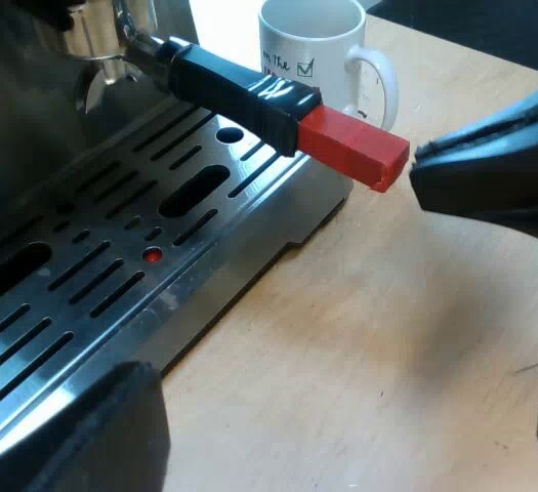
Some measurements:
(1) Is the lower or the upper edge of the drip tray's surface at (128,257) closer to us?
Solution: Lower
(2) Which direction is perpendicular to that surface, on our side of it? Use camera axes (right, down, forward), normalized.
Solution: (-0.02, -0.68, -0.73)
